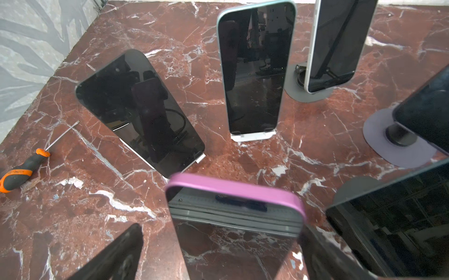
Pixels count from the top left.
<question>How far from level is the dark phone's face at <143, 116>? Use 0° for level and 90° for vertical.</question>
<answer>64°.</answer>
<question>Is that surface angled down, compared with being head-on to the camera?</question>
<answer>Yep.</answer>
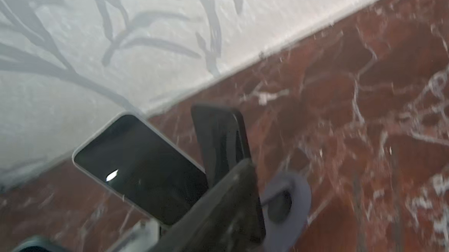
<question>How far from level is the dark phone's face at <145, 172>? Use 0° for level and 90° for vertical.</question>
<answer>63°.</answer>
